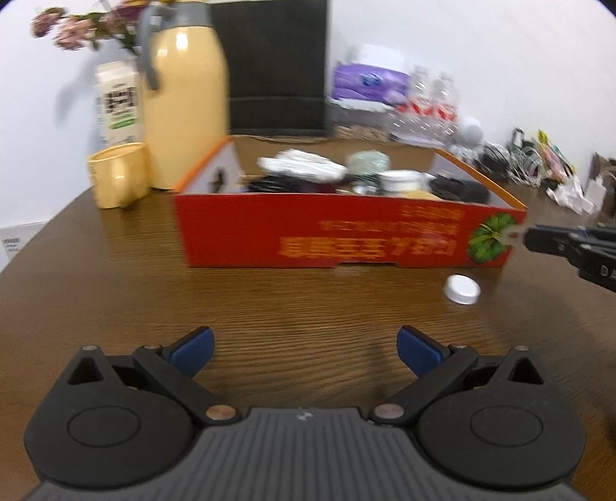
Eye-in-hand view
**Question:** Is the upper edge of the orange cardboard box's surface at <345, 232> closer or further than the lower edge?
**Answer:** closer

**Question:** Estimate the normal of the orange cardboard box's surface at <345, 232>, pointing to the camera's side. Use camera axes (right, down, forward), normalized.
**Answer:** x=0.05, y=0.60, z=-0.80

